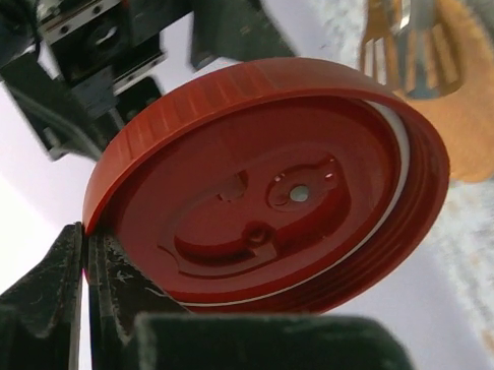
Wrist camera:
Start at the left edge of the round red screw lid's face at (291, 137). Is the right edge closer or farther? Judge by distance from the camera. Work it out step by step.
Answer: Normal (right, down, forward): [0.35, 0.62, -0.70]
Result: farther
